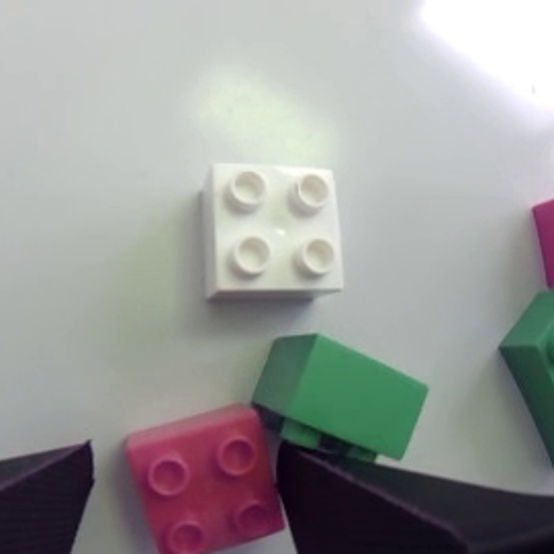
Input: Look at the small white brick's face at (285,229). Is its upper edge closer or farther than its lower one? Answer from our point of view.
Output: Farther.
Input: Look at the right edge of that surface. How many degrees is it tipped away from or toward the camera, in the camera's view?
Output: 17 degrees away.
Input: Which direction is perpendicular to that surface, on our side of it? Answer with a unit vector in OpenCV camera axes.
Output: x=0.28, y=-0.14, z=-0.95
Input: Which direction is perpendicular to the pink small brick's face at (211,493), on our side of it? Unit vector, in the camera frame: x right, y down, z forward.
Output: x=0.25, y=-0.20, z=-0.95
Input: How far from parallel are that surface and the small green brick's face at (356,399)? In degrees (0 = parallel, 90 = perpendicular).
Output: 2 degrees.
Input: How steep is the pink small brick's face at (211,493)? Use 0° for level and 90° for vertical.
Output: 4 degrees.
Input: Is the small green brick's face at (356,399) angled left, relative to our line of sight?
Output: Nope.
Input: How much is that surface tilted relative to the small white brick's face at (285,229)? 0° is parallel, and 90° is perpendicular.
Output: 2 degrees.
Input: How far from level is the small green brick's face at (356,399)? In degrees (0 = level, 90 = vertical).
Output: 2 degrees.
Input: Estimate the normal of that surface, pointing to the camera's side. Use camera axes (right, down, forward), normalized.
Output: x=0.26, y=-0.18, z=-0.95
